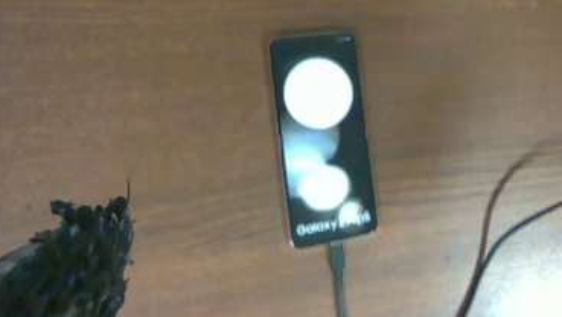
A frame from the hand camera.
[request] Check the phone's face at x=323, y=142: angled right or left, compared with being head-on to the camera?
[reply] right
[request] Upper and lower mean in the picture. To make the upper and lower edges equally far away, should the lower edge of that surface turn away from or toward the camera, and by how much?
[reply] turn it 2 deg toward the camera
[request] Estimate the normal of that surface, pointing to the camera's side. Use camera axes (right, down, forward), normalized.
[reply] (0.13, 0.06, -0.99)
